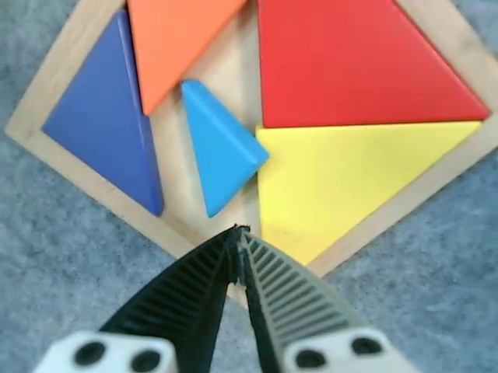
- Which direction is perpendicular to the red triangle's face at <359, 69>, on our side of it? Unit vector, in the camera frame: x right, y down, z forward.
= x=-0.06, y=0.42, z=-0.91
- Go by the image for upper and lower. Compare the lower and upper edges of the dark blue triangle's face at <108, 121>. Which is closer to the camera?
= the upper edge
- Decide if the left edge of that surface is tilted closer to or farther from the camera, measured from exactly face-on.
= farther from the camera
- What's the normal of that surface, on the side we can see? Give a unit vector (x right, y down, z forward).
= x=-0.08, y=0.42, z=-0.90
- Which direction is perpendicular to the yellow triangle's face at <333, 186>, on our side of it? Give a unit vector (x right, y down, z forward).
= x=-0.06, y=0.44, z=-0.90
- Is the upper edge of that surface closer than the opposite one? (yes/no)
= yes
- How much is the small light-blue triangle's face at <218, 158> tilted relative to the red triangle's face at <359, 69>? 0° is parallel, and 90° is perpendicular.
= 26 degrees
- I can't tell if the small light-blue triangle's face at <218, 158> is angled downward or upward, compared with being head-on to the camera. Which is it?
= downward
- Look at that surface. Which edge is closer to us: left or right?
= the right edge
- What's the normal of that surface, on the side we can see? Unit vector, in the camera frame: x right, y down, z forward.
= x=-0.49, y=0.43, z=-0.76
